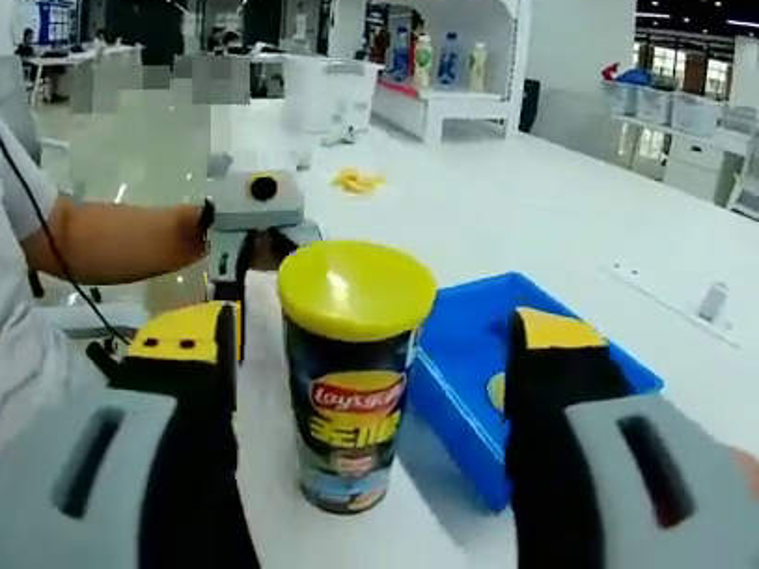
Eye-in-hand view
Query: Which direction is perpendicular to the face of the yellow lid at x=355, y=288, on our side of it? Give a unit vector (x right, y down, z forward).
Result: (0.13, -0.76, -0.63)
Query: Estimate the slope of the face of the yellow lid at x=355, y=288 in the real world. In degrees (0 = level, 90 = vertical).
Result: 5°
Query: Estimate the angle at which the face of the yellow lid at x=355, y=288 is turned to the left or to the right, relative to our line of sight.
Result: 9° right
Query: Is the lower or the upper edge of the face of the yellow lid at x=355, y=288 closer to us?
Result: lower
